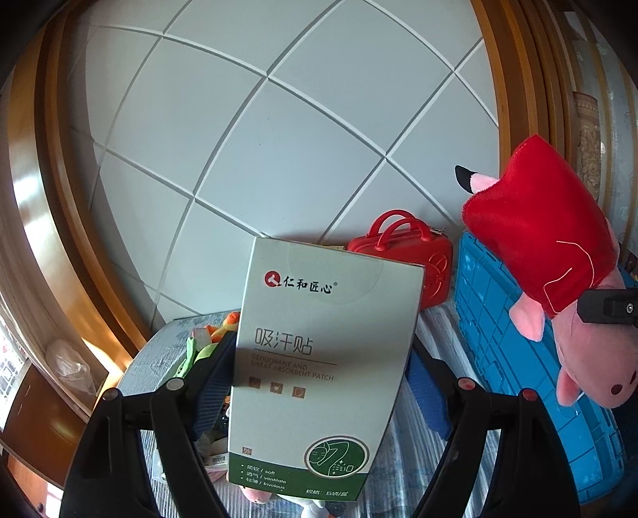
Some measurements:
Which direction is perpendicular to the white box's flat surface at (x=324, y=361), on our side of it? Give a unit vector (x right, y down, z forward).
[0.00, -0.10, -0.99]
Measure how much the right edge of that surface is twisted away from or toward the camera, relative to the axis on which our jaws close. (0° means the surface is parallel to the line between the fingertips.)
1° toward the camera.
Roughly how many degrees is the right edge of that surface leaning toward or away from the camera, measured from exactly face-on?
1° away from the camera.
